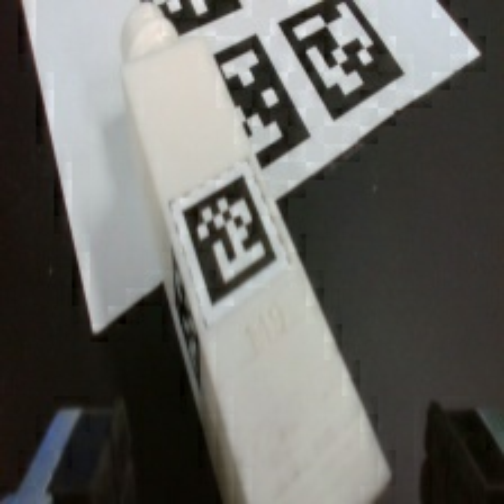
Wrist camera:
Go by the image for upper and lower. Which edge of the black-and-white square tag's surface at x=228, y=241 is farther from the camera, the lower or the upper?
the upper edge
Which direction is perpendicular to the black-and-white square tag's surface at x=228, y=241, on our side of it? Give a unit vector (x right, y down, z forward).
x=0.07, y=-0.61, z=-0.79
